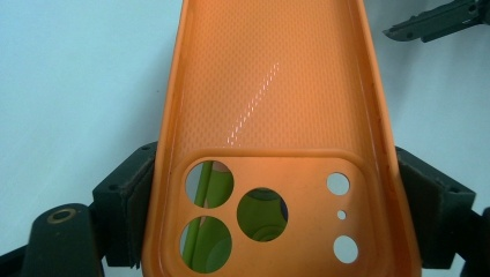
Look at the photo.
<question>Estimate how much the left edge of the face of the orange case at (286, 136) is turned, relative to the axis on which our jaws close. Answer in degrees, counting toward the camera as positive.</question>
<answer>-1</answer>
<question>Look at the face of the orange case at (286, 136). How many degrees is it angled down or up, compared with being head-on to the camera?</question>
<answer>up by 23 degrees</answer>
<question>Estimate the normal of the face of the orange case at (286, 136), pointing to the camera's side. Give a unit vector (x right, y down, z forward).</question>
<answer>(-0.02, -0.38, -0.93)</answer>
